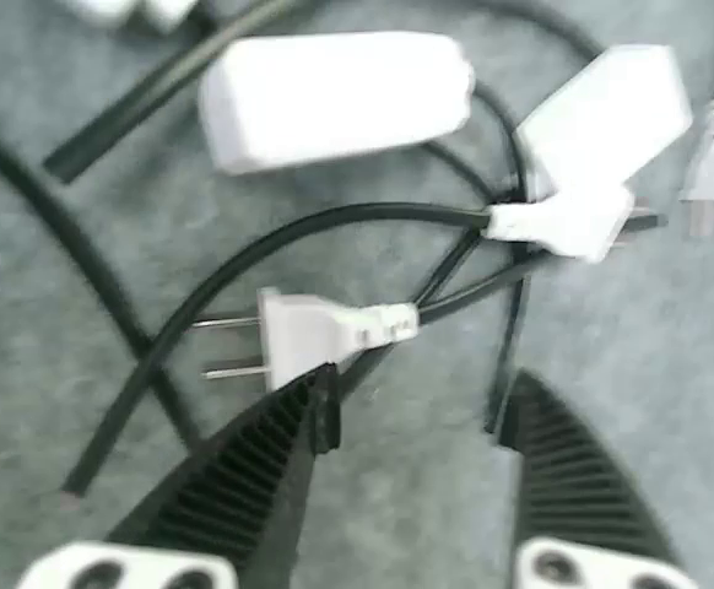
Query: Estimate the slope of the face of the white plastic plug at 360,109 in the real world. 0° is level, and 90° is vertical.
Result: 5°
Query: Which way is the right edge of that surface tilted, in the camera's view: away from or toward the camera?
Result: Away
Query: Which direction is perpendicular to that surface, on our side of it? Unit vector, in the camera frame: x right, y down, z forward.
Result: (0.49, 0.15, -0.86)
